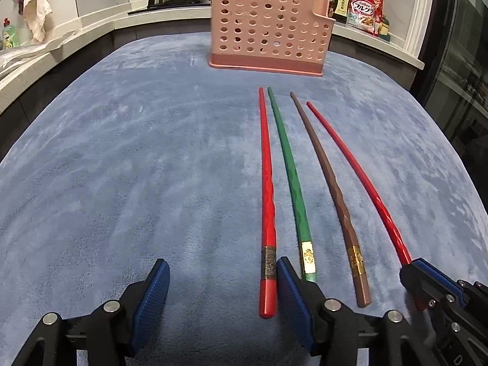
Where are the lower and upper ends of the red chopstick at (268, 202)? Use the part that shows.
(267, 318) and (260, 87)
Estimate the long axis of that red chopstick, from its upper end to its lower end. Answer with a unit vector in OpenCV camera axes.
[-0.04, 0.75, -0.66]
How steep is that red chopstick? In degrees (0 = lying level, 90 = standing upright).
1 deg.
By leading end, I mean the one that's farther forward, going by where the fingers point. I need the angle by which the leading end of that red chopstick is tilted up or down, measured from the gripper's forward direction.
Up by 38 deg.
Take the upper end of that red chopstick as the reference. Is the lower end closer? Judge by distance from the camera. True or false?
True.
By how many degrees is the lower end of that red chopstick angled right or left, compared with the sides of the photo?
Right by 2 deg.
